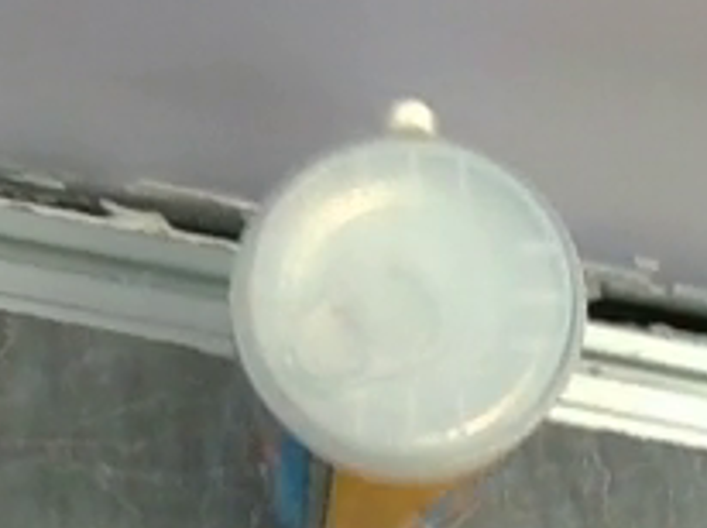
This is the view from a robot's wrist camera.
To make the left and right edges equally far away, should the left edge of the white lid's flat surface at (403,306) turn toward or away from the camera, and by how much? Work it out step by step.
Normal (right, down, forward): [0.02, -0.34, -0.94]
Result: turn it 3 degrees away from the camera
